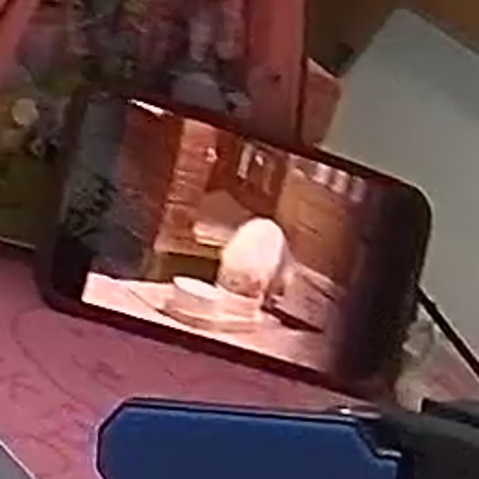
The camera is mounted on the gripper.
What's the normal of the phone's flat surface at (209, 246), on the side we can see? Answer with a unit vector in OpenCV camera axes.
x=0.45, y=0.11, z=-0.89
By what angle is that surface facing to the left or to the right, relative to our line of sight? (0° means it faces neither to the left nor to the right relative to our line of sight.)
26 degrees right.
